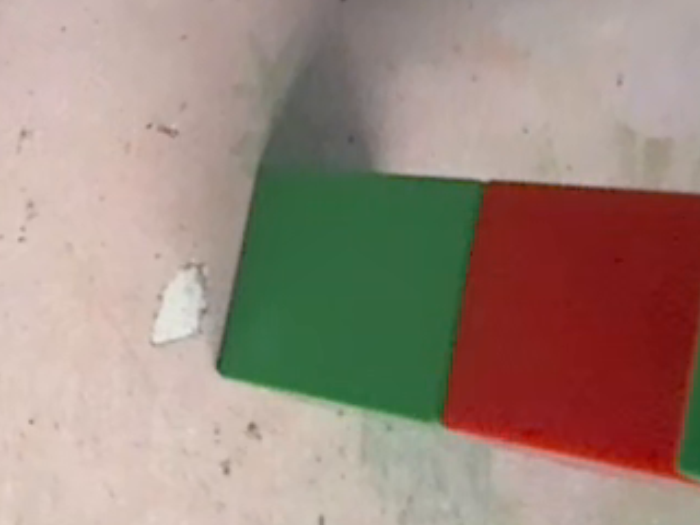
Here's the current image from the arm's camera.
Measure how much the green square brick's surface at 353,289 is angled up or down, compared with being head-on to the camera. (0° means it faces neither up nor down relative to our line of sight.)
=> Up by 11°.
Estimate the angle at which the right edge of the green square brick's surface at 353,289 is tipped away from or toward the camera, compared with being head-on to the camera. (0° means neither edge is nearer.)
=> Toward the camera by 38°.
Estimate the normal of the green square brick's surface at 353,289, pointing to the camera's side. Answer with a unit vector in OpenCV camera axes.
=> (-0.61, -0.17, -0.78)
